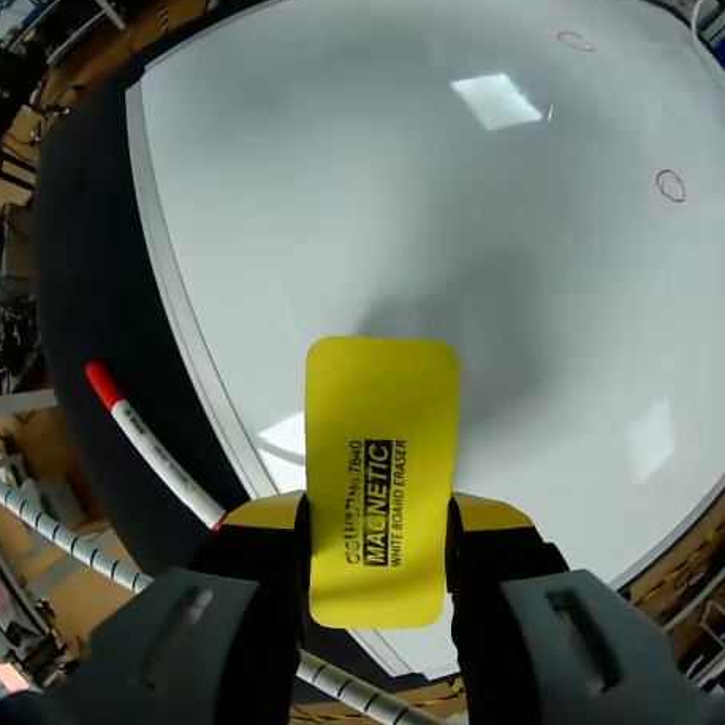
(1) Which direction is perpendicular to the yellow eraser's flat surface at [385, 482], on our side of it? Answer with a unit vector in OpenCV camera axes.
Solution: [-0.01, -0.11, -0.99]
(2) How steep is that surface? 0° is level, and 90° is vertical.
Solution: 10 deg
